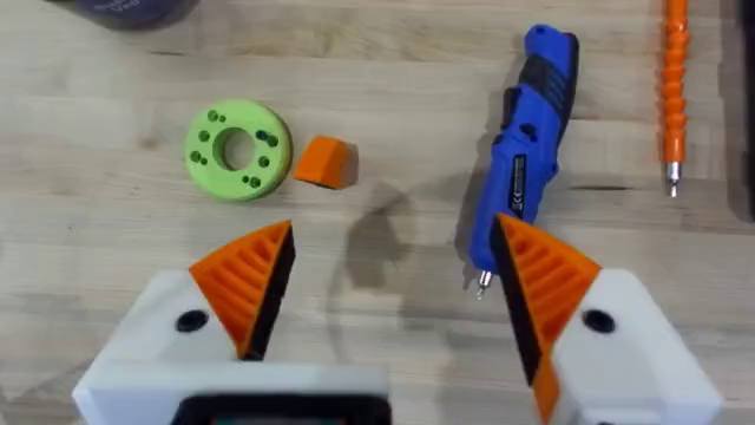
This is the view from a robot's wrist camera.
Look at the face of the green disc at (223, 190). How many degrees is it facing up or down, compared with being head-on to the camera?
4 degrees up
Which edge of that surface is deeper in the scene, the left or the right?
The left edge
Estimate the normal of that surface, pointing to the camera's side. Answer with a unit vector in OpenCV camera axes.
[-0.07, -0.01, -1.00]
